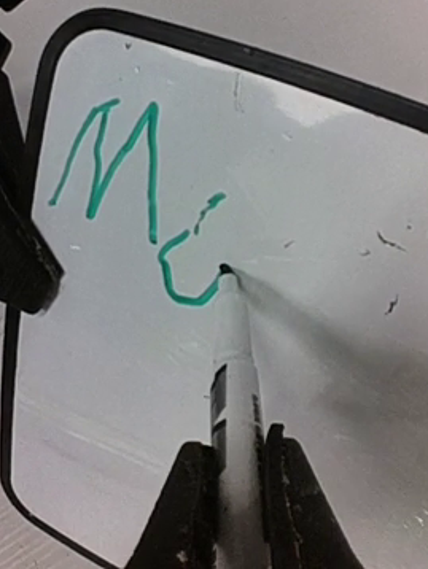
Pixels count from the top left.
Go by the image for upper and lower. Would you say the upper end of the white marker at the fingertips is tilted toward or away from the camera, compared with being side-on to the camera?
Away.

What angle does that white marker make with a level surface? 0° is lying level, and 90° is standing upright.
25°.

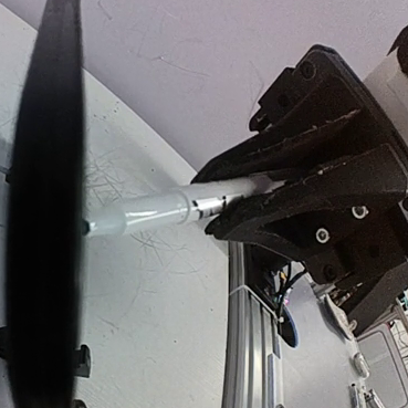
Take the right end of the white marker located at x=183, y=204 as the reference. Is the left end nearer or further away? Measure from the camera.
Nearer.

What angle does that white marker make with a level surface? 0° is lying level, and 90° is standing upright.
26°.

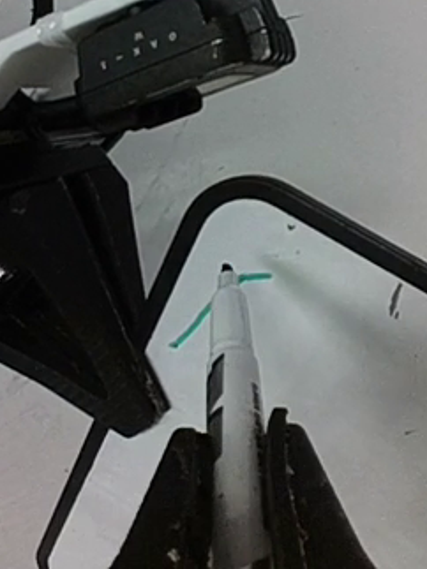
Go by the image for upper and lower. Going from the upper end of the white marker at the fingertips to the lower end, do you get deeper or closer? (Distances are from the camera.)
Closer.

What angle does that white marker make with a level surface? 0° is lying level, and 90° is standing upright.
28°.

